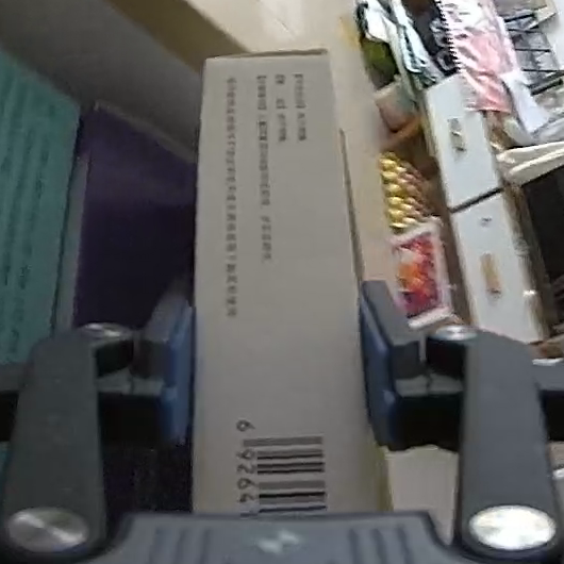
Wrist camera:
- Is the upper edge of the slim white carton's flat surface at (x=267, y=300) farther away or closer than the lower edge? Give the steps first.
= Normal (right, down, forward): x=-0.03, y=-0.35, z=-0.94
Result: Farther away
